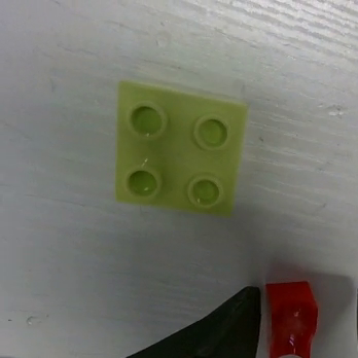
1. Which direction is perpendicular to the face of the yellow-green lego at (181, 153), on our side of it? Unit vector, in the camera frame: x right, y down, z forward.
(-0.06, 0.26, -0.96)
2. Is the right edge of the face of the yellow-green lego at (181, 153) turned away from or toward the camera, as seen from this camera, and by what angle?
3° toward
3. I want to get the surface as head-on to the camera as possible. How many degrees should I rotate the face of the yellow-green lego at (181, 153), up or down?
turn it 12° up
